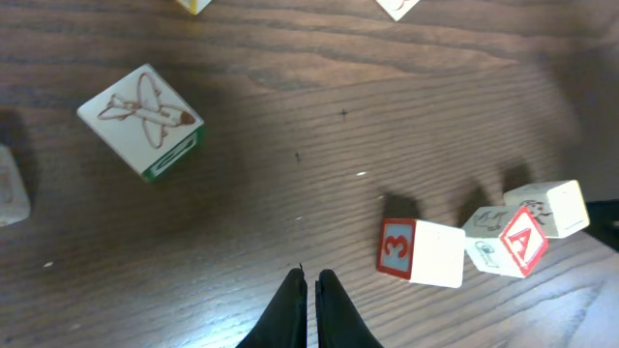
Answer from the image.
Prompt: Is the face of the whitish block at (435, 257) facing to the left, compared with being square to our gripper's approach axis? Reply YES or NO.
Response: NO

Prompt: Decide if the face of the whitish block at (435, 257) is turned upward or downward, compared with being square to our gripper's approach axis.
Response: Up

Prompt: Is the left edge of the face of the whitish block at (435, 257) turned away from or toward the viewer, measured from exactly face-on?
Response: Toward

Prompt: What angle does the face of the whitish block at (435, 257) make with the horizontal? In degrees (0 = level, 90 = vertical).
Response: 2 degrees

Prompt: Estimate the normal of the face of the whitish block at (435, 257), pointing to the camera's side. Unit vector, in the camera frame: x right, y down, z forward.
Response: x=0.33, y=-0.11, z=-0.94

